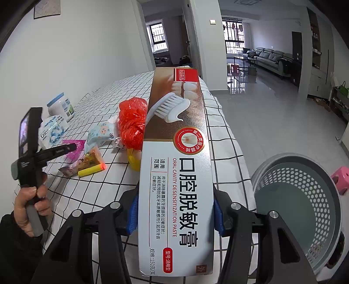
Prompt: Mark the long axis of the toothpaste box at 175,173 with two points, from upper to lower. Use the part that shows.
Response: 177,67 and 172,277

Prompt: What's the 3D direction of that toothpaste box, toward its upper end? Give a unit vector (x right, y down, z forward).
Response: x=0.02, y=-0.89, z=0.45

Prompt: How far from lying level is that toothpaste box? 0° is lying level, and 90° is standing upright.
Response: 22°

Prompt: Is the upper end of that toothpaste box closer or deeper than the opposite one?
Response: deeper

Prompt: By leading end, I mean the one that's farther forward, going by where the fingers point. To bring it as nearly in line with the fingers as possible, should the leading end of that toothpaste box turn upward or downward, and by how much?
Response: turn it downward by 52°

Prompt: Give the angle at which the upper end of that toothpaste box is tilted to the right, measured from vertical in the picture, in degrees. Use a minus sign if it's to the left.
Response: 1

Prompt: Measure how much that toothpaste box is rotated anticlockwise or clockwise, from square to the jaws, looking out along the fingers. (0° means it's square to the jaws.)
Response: clockwise by 2°

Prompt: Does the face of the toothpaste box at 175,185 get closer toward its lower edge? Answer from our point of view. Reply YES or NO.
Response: YES

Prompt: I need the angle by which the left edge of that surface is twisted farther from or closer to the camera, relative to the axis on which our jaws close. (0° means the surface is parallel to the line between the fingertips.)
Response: 0°

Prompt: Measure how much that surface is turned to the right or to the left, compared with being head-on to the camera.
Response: to the right by 1°

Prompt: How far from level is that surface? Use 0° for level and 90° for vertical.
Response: 25°

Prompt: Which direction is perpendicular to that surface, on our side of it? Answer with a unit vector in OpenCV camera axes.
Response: x=0.01, y=-0.45, z=-0.89

